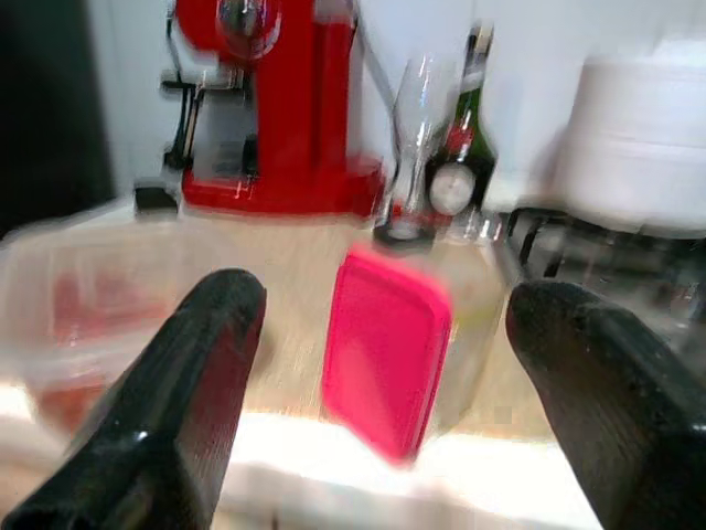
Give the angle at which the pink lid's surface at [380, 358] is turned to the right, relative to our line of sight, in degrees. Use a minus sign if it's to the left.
-44
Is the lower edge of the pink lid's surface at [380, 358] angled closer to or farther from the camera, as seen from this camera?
farther
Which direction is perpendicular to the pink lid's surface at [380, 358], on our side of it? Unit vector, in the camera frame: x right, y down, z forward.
(-0.70, 0.15, -0.70)
